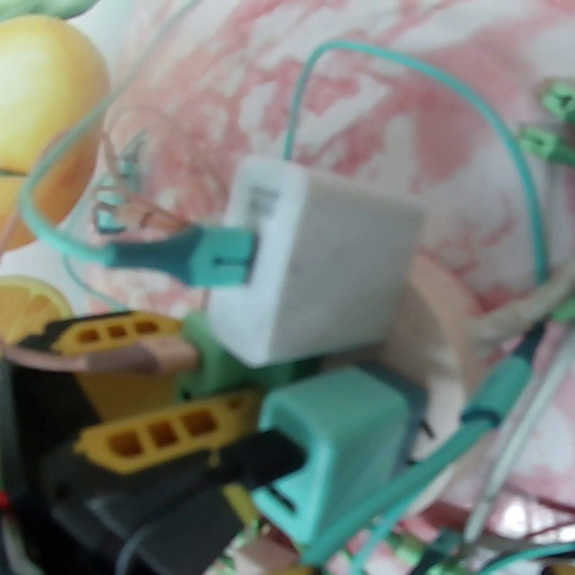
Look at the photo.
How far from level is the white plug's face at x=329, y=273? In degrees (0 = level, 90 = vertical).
89°
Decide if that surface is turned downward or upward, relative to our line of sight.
downward
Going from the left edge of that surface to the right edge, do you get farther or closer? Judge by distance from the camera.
farther
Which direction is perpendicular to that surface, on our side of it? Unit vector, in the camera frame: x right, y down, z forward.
(0.60, 0.36, -0.72)
